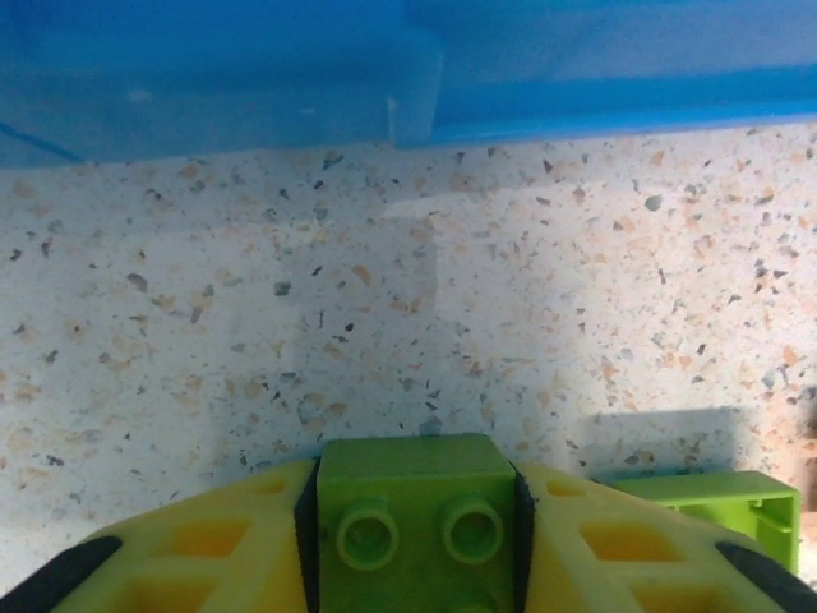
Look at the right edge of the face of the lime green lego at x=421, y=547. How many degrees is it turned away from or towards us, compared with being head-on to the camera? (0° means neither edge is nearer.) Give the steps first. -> Normal (right, down, forward): (0.07, 0.01, -1.00)
Result: 6° away
